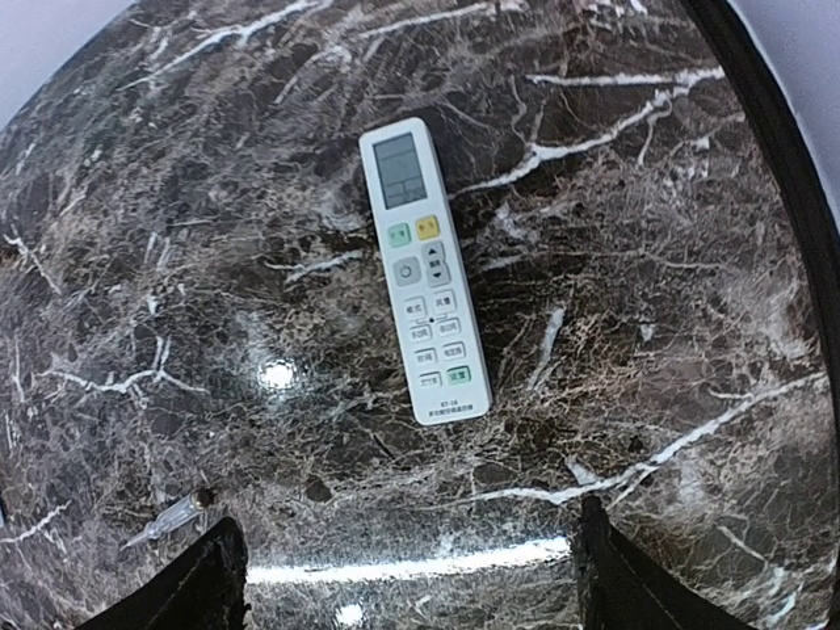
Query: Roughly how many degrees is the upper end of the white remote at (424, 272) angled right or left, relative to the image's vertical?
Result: 12° left.
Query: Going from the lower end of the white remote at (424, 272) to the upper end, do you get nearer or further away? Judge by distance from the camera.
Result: Further away.
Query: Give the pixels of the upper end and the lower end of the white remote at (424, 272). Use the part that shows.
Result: (391, 122) and (454, 421)
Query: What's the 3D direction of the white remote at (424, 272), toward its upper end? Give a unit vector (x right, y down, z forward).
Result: x=-0.20, y=-0.97, z=0.11
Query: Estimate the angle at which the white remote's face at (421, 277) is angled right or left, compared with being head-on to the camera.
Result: 14° left.
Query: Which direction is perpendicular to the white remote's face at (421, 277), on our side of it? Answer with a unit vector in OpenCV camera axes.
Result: x=-0.24, y=-0.05, z=-0.97
